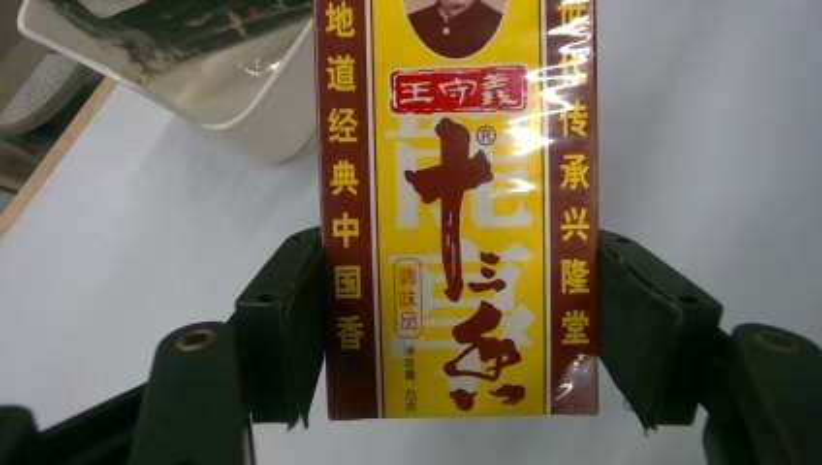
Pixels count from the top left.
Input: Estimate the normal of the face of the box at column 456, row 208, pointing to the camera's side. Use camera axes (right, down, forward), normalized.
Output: (-0.02, 0.07, -1.00)
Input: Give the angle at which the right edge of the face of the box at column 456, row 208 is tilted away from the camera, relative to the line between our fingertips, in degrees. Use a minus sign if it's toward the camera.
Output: -1
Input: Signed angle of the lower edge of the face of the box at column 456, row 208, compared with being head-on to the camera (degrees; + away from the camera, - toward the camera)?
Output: 1
